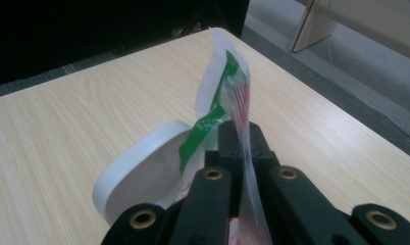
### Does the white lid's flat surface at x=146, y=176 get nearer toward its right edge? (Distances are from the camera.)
No.

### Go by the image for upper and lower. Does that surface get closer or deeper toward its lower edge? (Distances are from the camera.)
Deeper.

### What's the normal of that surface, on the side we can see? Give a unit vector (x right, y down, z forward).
x=0.76, y=0.55, z=-0.35

